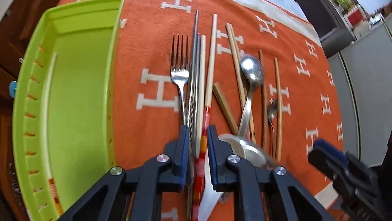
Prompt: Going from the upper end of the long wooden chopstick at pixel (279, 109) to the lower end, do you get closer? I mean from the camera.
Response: Yes.

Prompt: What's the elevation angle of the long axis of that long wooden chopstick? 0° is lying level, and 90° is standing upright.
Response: 1°.

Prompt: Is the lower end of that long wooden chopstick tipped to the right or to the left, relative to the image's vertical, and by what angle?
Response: To the right by 1°.

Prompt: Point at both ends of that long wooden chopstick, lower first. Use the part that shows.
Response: (277, 161) and (275, 57)

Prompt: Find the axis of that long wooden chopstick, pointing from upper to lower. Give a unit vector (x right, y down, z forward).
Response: [-0.15, 0.96, -0.25]

